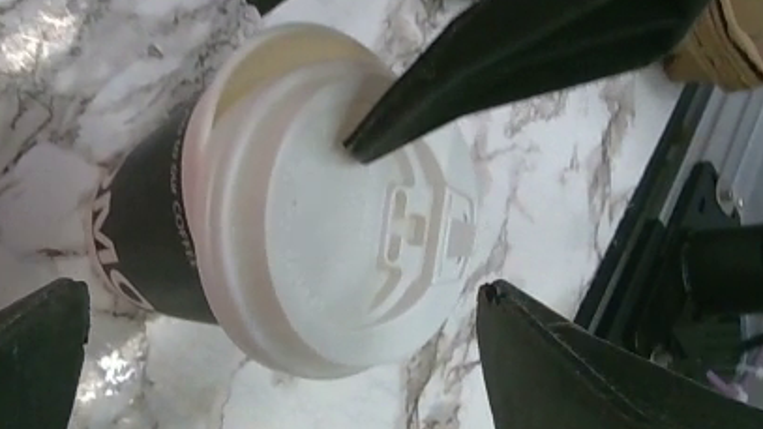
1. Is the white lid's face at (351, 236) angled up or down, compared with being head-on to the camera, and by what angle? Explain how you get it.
Normal (right, down, forward): [0.67, -0.06, -0.74]
Result: up by 3 degrees
